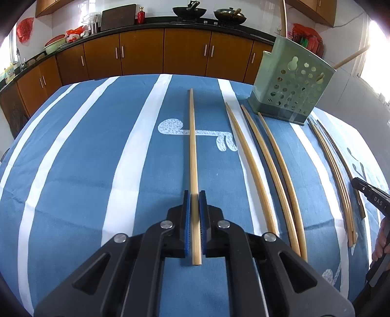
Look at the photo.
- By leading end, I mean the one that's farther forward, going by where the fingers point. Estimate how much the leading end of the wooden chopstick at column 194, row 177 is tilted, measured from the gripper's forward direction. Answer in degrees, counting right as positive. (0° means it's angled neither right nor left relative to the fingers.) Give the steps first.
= Ends: upper column 191, row 88; lower column 197, row 265
Axis, lower to upper (right, down, forward): x=-0.03, y=-0.77, z=0.64
Fingers: x=-0.01, y=-0.26, z=0.97
Result: -2
